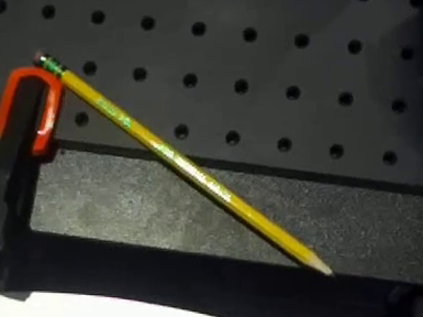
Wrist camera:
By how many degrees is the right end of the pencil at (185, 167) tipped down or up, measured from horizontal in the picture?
Down by 37°
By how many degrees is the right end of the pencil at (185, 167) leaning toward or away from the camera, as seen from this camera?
Toward by 6°
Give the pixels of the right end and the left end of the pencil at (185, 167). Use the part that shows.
(330, 275) and (37, 56)
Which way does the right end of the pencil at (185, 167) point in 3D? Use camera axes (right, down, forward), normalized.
(0.80, 0.59, -0.09)
